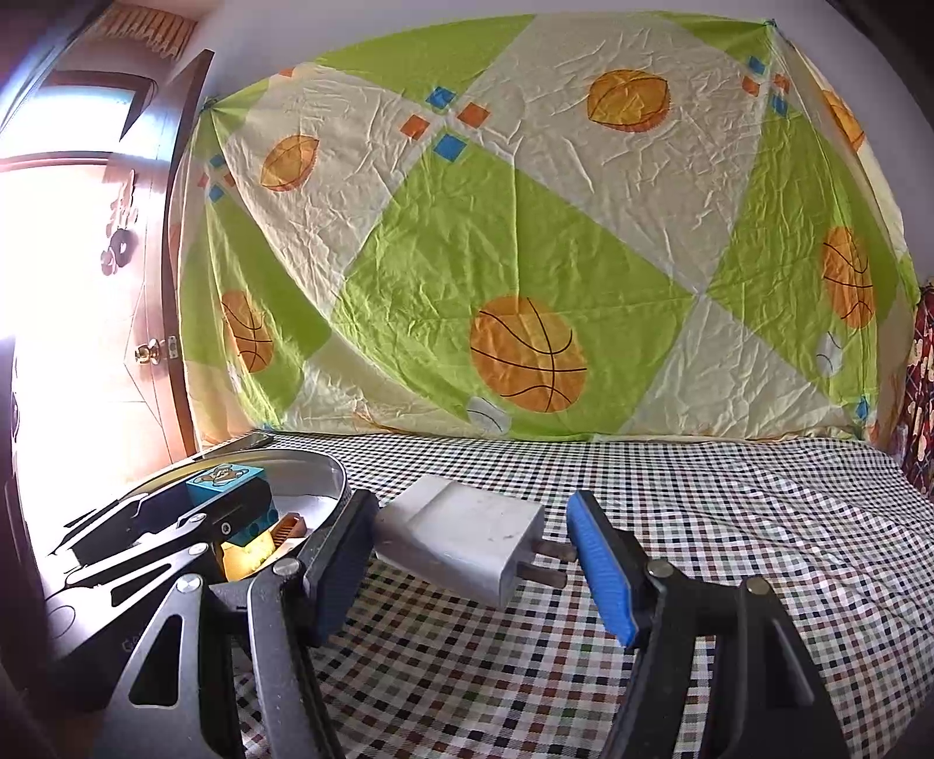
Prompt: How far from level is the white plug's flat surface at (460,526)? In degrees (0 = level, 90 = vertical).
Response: 16°

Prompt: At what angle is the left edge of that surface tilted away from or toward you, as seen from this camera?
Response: away from me by 7°

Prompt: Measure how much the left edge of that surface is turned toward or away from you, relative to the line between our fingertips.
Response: away from me by 4°

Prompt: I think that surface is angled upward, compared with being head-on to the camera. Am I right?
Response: yes

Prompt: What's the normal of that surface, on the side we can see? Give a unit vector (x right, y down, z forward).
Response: x=-0.08, y=-0.89, z=-0.45

